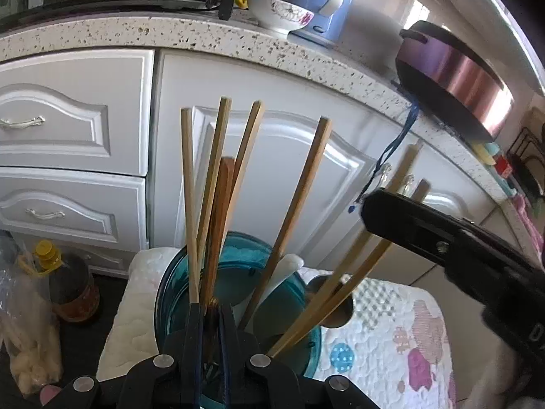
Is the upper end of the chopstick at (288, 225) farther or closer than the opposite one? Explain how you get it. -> Ends: upper (327, 119); lower (240, 329)
Axis, lower to upper (right, down, forward): (0.34, -0.90, -0.28)
Result: closer
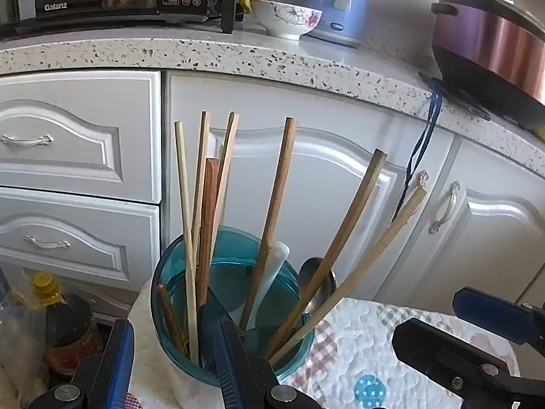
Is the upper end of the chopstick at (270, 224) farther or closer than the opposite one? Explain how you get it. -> Ends: upper (292, 118); lower (241, 328)
Axis, lower to upper (right, down, forward): (0.23, -0.95, -0.20)
Result: closer
